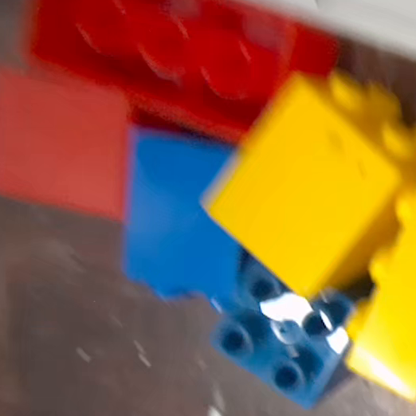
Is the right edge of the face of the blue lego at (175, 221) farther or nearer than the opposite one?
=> nearer
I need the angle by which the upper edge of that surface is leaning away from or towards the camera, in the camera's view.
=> 8 degrees towards
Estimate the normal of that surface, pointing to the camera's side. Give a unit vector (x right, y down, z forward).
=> (-0.66, 0.08, -0.75)
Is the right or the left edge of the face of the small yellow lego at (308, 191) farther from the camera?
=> left
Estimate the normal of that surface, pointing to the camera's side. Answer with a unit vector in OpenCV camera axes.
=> (-0.65, 0.08, -0.75)
